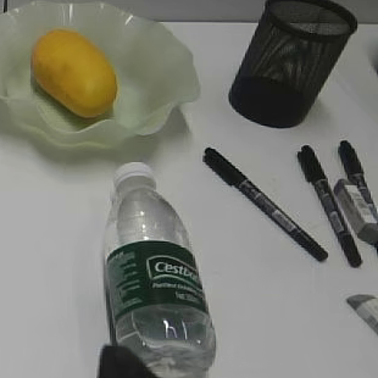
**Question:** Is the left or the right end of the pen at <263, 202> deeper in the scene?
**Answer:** Left.

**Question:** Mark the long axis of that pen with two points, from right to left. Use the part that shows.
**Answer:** <325, 258> and <204, 151>

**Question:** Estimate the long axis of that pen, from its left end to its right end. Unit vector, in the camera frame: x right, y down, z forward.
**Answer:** x=0.62, y=0.64, z=-0.46

